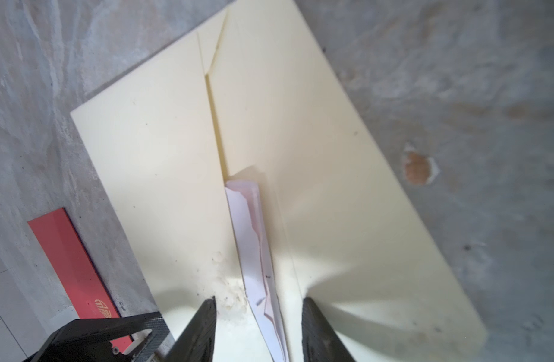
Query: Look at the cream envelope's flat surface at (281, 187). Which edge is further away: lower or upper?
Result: Lower
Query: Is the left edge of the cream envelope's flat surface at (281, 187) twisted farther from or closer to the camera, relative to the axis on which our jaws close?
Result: Farther
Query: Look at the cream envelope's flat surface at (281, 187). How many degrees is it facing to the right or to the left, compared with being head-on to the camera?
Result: 20 degrees left
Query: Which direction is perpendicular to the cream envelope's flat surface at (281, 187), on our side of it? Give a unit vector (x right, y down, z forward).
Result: x=-0.34, y=0.28, z=-0.89
